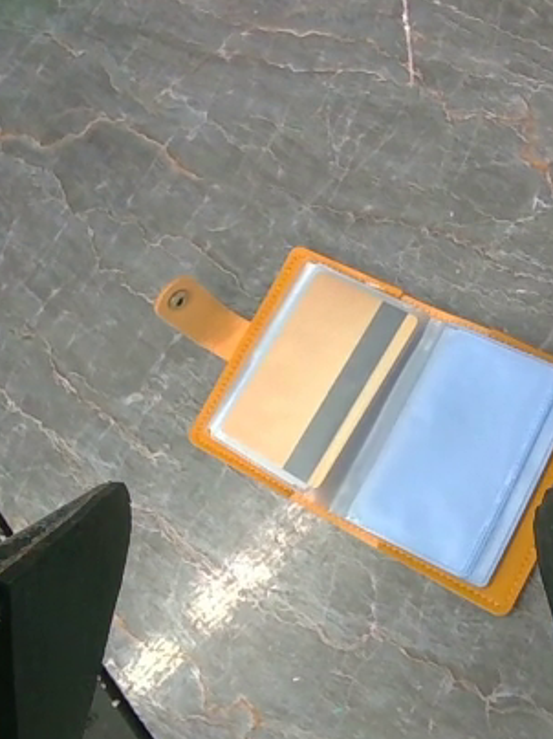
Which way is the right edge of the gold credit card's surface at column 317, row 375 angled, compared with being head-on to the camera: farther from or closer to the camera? Closer
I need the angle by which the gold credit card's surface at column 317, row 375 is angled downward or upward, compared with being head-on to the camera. Up by 18 degrees
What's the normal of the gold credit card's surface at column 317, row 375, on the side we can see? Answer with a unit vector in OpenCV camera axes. [-0.31, -0.31, -0.90]
